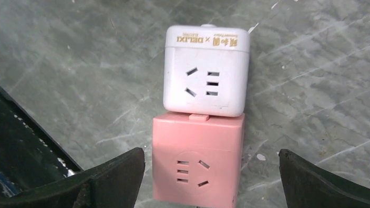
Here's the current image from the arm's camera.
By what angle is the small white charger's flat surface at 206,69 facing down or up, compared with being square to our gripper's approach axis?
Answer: up by 41°
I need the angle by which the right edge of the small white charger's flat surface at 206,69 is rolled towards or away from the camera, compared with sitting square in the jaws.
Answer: towards by 5°
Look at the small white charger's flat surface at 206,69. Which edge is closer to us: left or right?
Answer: right
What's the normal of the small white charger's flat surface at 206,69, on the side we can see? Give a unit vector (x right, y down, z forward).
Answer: x=-0.24, y=0.06, z=-0.97
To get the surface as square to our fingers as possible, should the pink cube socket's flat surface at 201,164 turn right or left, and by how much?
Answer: turn it right by 9°
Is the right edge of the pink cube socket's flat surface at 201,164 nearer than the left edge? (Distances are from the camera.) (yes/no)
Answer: yes
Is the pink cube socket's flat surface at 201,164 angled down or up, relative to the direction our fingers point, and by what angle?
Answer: up by 39°
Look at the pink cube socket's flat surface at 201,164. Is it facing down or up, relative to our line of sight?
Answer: down
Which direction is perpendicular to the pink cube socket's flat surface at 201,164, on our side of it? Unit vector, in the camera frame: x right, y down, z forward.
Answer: x=-0.27, y=0.09, z=-0.96
